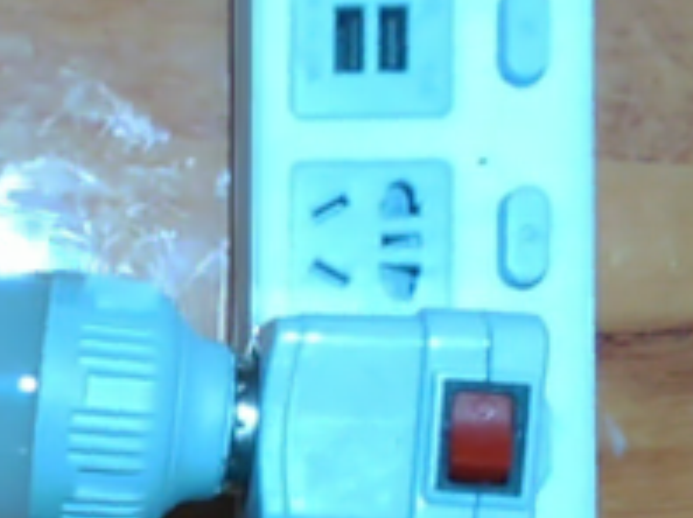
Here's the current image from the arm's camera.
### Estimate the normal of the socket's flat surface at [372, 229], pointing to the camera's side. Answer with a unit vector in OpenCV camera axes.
x=0.14, y=-0.17, z=-0.98

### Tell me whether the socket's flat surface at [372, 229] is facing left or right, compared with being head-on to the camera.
right

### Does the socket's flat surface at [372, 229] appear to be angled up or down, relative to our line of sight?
up

